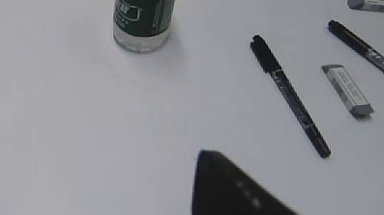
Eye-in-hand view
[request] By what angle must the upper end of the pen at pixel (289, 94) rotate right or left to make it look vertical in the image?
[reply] turn it right by 32°
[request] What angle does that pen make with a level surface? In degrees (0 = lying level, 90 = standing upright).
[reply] 1°
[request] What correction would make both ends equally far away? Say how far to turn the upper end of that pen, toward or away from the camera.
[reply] turn it toward the camera by 29°
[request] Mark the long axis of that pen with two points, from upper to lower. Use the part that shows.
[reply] (252, 37) and (328, 156)
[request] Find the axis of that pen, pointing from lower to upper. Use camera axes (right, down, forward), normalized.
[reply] [-0.33, -0.78, 0.53]
